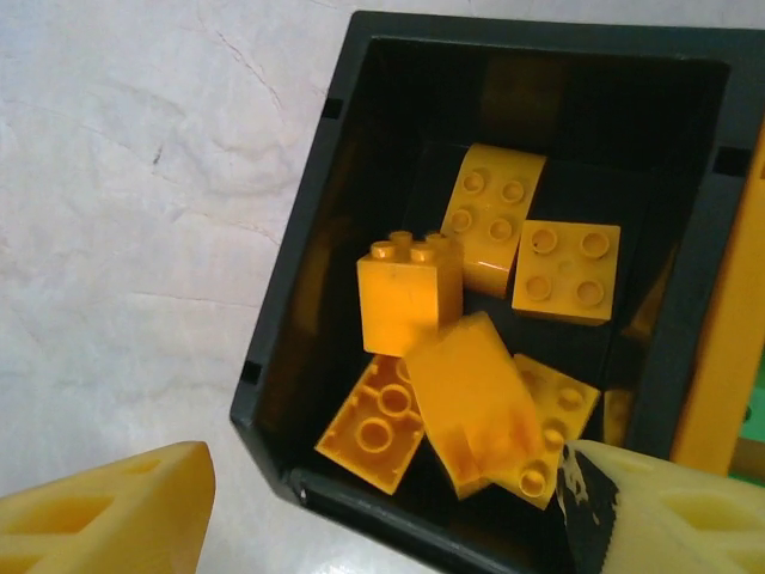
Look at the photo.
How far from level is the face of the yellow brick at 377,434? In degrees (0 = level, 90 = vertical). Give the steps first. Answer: Normal (right, down, forward): [-0.14, -0.36, -0.92]
Up: [-0.32, -0.13, -0.94]
Result: 17 degrees
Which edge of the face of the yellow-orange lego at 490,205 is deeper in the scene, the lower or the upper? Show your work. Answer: Normal (right, down, forward): [-0.29, -0.16, -0.94]
Result: Upper
